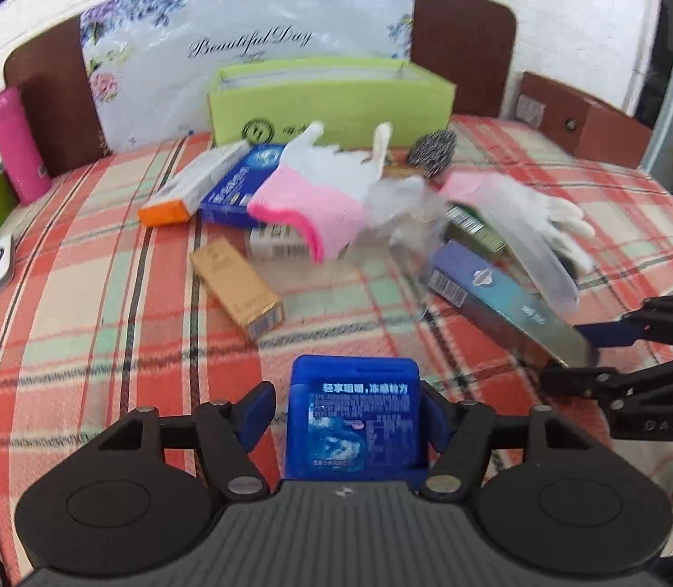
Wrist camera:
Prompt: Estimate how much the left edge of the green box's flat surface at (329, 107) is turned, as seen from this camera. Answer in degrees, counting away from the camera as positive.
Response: -13

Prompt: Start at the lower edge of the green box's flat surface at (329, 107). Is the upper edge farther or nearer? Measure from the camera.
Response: nearer

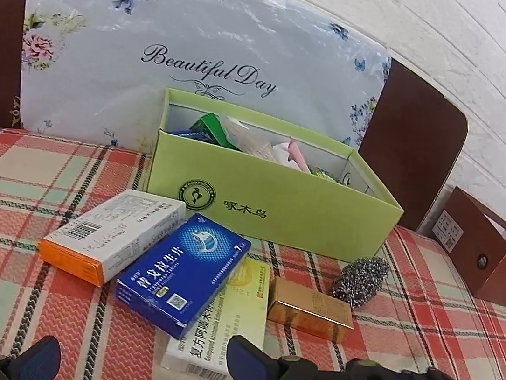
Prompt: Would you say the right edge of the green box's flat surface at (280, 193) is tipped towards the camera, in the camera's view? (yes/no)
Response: no

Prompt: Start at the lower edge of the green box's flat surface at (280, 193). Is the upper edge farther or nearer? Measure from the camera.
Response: nearer

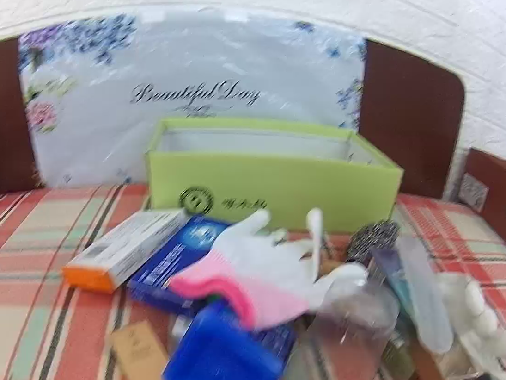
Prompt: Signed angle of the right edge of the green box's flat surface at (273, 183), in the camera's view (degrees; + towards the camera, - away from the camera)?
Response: -11

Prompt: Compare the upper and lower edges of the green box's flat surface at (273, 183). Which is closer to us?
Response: upper

